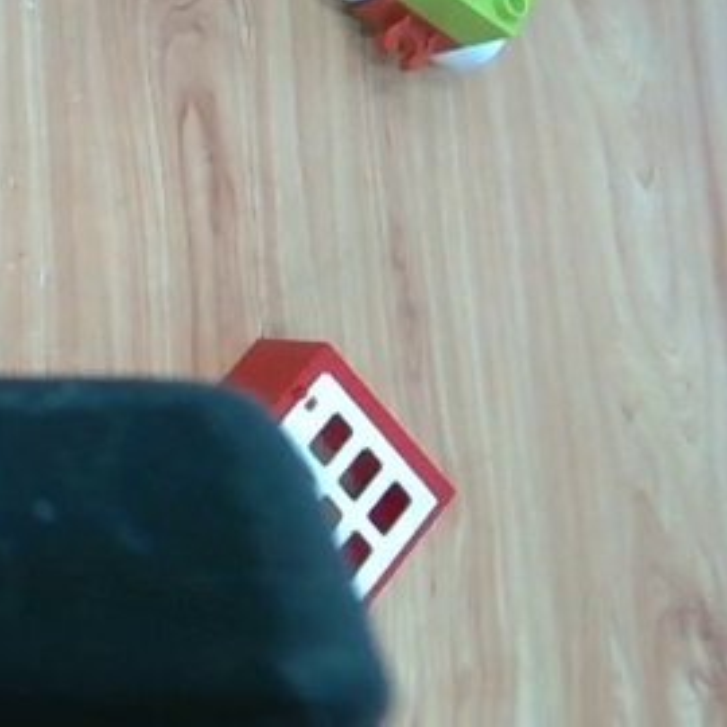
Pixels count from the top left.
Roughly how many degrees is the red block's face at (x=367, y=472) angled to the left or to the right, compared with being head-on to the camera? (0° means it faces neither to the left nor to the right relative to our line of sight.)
to the right by 43 deg

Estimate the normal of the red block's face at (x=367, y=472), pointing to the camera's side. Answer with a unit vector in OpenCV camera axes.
x=0.68, y=0.01, z=-0.73

